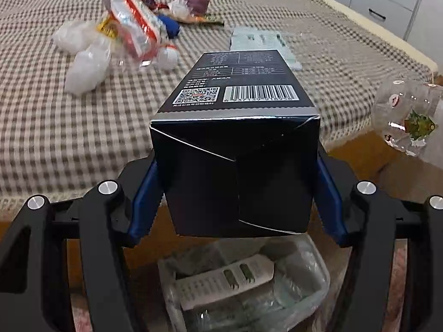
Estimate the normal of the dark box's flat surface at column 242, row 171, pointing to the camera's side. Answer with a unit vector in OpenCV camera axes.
[-0.08, 0.53, -0.84]
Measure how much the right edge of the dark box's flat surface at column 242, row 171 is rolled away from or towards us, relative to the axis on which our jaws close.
Towards by 2°.
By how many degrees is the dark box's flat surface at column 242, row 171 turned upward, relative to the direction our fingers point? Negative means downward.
4
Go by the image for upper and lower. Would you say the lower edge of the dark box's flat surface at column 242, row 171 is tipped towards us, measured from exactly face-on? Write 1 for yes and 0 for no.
0
